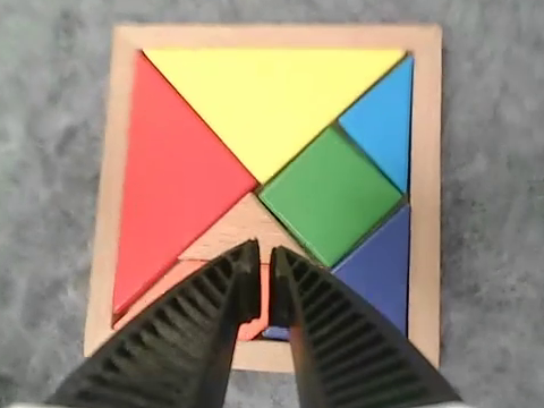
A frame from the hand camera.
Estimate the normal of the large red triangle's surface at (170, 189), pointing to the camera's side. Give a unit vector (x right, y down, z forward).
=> x=-0.23, y=-0.05, z=-0.97
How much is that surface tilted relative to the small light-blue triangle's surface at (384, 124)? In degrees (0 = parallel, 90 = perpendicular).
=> 2 degrees.
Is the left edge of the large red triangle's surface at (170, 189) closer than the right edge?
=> No.
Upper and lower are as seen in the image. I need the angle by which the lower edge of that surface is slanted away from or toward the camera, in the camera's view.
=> 5 degrees toward.
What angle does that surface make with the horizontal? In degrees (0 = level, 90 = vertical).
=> 2 degrees.
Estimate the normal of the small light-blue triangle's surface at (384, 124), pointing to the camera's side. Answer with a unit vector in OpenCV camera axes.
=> x=-0.20, y=-0.04, z=-0.98
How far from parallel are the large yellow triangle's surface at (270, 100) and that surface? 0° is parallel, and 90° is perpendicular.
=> 3 degrees.
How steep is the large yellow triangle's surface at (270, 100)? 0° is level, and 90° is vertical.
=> 3 degrees.
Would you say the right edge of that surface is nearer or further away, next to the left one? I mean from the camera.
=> Nearer.
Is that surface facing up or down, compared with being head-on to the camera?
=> Up.
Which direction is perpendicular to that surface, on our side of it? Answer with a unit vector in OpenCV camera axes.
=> x=-0.23, y=-0.07, z=-0.97
